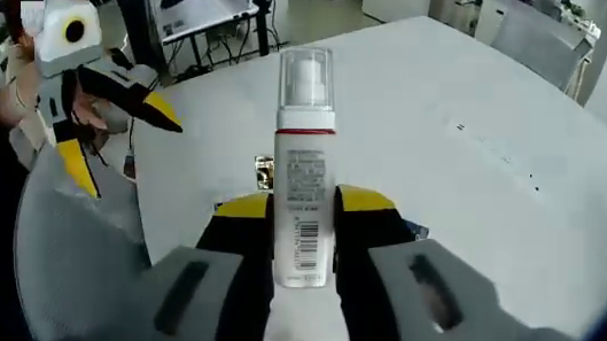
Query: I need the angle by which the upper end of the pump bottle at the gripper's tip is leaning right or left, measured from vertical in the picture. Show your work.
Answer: Ends: upper (308, 48); lower (301, 288)
Result: 2 degrees right
